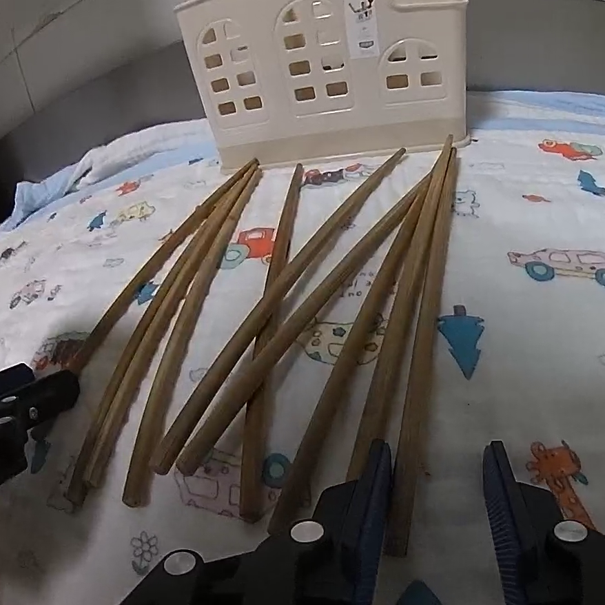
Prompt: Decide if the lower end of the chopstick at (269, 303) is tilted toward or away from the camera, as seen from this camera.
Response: Toward.

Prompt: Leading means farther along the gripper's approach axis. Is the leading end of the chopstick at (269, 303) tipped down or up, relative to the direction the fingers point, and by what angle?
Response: 35° up.

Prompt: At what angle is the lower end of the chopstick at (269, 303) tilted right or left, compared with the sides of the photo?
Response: 38° left.

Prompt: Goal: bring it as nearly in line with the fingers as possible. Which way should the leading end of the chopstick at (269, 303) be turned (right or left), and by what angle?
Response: Turn it 21° left.

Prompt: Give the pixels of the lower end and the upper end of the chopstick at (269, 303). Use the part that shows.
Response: (156, 471) and (403, 149)

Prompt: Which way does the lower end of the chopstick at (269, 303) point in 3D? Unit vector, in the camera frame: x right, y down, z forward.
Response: [-0.49, 0.66, -0.57]

